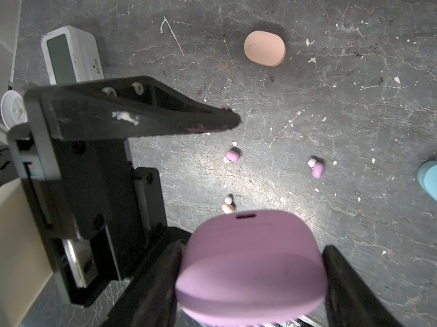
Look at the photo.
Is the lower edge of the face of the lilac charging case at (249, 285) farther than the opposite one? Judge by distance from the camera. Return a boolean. true
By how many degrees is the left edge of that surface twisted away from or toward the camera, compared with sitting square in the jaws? toward by 1 degree
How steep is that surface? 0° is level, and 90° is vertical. 18 degrees
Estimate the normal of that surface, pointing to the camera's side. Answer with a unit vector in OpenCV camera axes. (-0.12, 0.30, -0.95)
